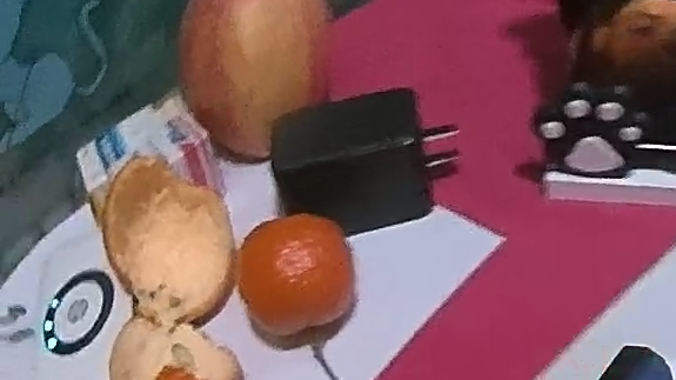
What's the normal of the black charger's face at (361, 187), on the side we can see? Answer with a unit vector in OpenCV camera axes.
x=0.05, y=0.55, z=-0.83
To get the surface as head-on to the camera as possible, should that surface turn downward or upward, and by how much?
Turn it up by 34°.
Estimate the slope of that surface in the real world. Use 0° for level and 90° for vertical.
88°.
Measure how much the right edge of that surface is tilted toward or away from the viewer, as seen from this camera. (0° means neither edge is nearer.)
Away by 5°.
